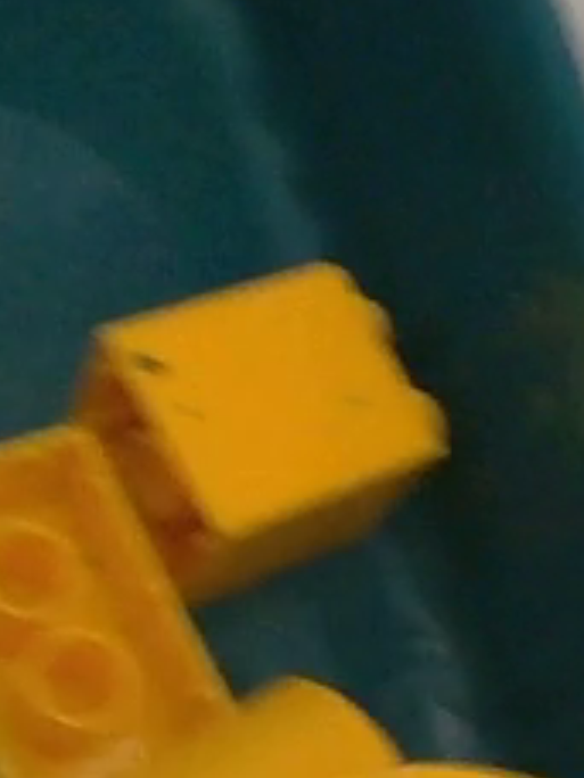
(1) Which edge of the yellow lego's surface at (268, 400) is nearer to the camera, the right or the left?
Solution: Left
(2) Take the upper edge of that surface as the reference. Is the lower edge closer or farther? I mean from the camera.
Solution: Closer
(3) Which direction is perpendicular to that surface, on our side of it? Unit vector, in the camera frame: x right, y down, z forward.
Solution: x=0.33, y=-0.45, z=-0.83
